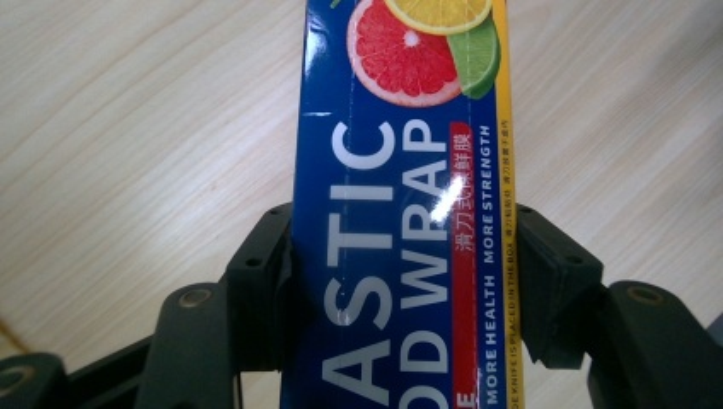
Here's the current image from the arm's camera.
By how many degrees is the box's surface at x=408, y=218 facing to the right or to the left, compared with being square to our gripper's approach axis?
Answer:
right by 1°
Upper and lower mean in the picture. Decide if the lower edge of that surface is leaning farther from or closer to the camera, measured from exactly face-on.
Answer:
closer
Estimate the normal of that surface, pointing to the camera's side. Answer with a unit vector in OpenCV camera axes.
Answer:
x=0.02, y=-0.19, z=-0.98
